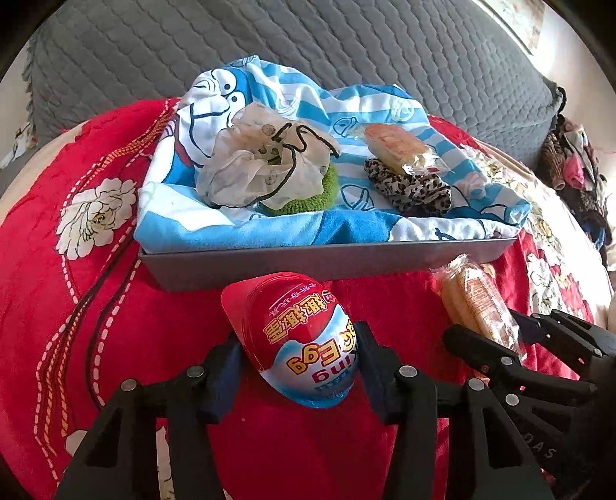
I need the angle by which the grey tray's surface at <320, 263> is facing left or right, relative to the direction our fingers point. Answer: 12° right
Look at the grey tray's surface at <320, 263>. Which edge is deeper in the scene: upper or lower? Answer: the lower edge
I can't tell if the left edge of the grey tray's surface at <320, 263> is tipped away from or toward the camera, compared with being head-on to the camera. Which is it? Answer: toward the camera
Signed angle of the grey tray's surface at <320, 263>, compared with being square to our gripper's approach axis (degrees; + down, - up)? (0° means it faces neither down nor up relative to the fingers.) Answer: 41
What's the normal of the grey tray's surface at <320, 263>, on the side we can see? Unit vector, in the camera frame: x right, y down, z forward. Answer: [0.18, 0.79, -0.59]
